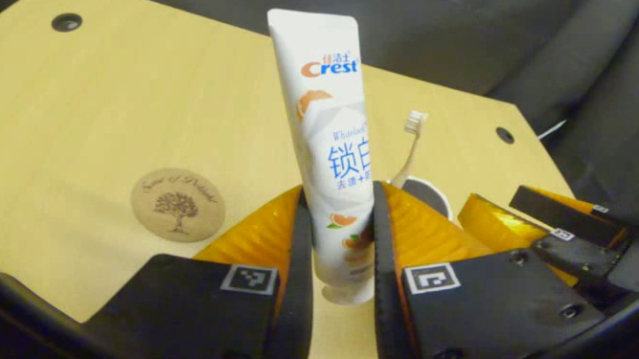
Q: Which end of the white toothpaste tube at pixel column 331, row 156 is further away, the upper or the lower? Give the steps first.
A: Ends: upper column 315, row 5; lower column 352, row 303
Axis, lower to upper (right, down, forward): (-0.11, -0.89, -0.44)
Result: Lower
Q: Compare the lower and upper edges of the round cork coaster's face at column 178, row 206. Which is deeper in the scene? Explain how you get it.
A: Normal (right, down, forward): (0.35, -0.48, -0.80)
Result: Upper
